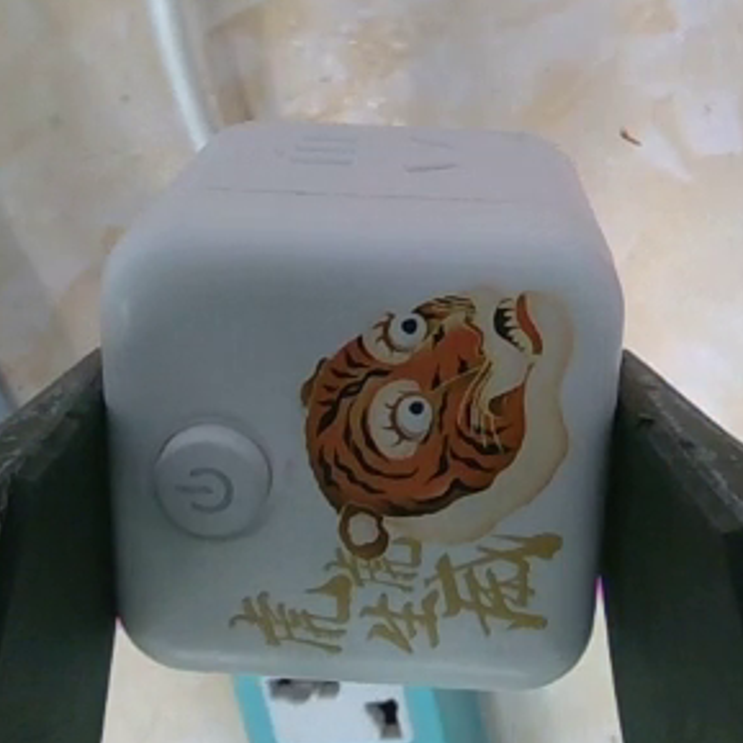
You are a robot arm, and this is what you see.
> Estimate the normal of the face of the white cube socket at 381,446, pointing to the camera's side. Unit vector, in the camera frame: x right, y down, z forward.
x=-0.03, y=0.39, z=-0.92
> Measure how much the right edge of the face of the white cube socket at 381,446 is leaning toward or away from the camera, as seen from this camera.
1 degree toward.
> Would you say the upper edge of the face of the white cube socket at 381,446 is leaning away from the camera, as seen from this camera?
No.
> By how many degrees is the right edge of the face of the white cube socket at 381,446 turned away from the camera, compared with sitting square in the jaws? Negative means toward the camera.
-1
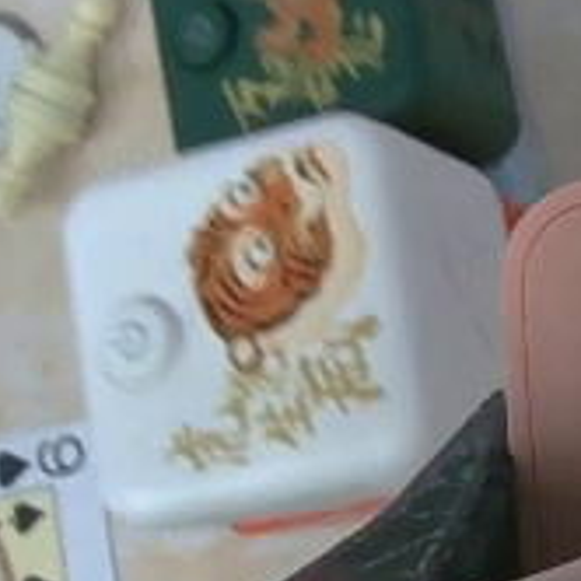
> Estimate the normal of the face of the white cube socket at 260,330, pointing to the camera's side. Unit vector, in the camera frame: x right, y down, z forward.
x=-0.44, y=-0.09, z=-0.89
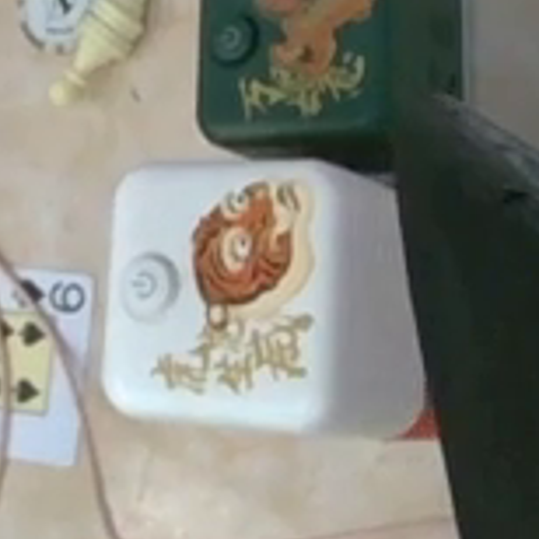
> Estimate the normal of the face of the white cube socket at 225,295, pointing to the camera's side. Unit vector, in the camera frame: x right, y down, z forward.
x=-0.41, y=-0.09, z=-0.91
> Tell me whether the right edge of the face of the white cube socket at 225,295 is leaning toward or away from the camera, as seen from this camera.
Toward.
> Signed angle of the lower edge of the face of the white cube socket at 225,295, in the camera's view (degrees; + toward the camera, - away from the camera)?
5
